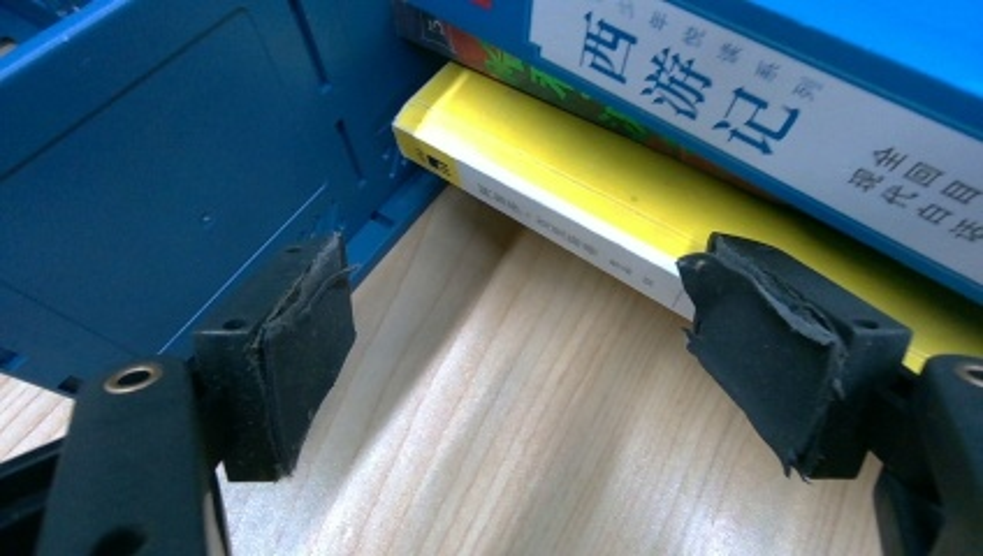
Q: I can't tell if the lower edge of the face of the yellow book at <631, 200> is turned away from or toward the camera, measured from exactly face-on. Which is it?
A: Toward.
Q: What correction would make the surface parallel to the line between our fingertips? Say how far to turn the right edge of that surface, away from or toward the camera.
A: Turn it away from the camera by 1°.
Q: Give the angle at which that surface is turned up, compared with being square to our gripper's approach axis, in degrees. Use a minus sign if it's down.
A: 43
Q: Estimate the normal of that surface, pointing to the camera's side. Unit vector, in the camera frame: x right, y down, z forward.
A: [-0.03, -0.44, -0.90]
